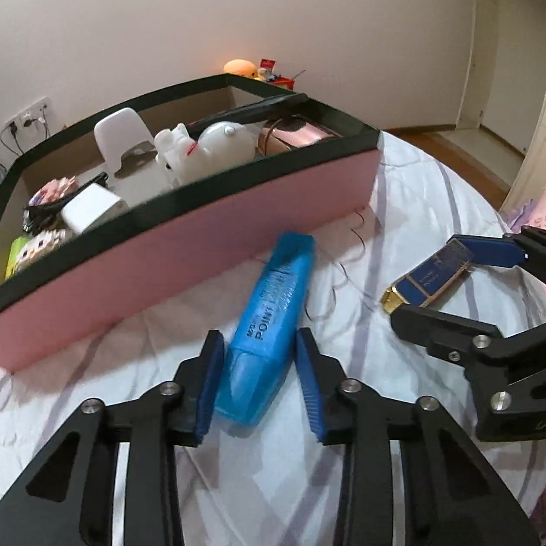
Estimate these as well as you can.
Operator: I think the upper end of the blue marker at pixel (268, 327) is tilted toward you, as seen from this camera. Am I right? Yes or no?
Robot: No
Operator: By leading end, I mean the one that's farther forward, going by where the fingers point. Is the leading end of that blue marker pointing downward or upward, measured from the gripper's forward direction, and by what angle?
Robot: Upward by 40 deg
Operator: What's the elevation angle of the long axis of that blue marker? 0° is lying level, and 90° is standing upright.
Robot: 0 deg
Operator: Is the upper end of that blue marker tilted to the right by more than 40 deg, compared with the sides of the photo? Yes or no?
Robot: No
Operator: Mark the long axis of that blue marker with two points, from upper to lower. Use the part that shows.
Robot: (299, 232) and (235, 421)
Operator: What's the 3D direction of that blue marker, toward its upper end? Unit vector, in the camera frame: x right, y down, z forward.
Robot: x=0.28, y=-0.78, z=0.56
